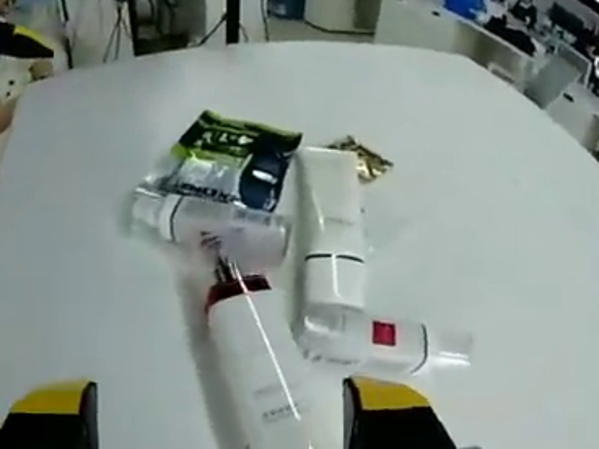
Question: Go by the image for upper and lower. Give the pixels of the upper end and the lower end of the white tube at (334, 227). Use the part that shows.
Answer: (327, 146) and (336, 309)

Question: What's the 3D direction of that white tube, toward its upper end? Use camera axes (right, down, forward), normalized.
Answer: (0.04, -0.65, 0.76)

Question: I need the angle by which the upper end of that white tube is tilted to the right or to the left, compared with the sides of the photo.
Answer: 3° left.

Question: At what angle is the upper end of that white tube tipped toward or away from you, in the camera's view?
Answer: 52° away.

